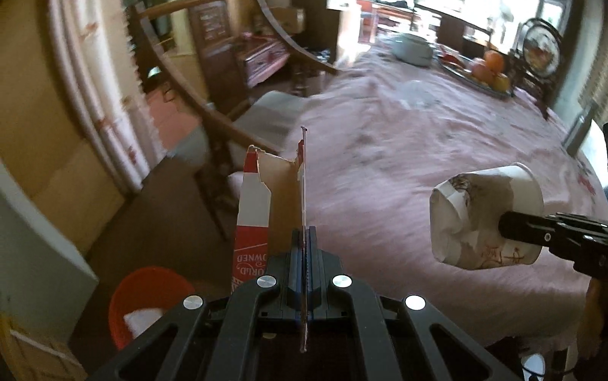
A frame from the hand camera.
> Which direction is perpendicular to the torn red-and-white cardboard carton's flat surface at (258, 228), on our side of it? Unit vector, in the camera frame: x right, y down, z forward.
(-0.06, -0.31, -0.95)
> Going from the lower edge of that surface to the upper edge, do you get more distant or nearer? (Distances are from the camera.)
More distant.
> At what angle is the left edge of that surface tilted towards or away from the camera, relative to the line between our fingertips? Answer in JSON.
{"direction": "away", "degrees": 4}
